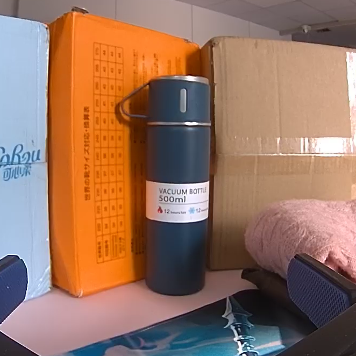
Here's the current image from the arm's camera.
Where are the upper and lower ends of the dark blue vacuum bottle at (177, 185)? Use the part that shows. (179, 75) and (175, 294)
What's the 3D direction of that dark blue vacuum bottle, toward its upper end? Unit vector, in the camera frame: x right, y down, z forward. (0.02, -0.99, -0.11)
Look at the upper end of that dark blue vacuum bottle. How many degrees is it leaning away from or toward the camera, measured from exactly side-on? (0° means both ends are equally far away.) 8° toward the camera
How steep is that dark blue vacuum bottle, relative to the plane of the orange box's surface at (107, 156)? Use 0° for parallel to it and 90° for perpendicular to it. 2°
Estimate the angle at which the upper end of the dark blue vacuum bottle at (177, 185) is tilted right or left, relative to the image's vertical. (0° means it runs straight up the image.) 1° right
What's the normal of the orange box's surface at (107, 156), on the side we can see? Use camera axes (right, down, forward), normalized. (0.73, 0.05, -0.68)
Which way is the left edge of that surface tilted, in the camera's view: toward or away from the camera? toward the camera
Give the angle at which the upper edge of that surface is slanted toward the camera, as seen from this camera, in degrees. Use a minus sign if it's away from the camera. 1
